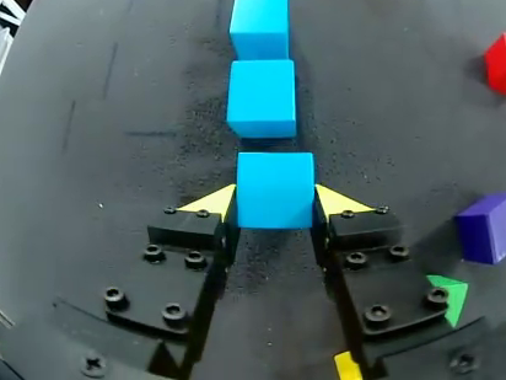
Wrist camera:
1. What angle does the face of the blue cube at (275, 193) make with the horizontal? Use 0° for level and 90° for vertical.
3°
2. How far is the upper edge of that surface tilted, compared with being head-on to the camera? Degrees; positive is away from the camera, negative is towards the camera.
0
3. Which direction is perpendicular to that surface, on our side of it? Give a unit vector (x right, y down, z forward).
x=-0.12, y=-0.01, z=-0.99
